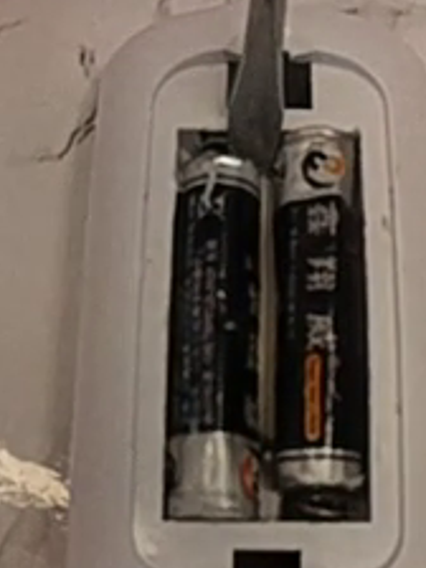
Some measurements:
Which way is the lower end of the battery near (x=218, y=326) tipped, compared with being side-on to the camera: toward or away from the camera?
Toward the camera
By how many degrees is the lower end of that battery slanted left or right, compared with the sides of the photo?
0°
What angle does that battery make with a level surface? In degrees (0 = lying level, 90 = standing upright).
1°
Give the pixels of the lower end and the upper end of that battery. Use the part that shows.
(x=218, y=519) and (x=219, y=133)
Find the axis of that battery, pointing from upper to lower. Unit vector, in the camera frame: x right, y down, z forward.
x=0.00, y=0.93, z=-0.36
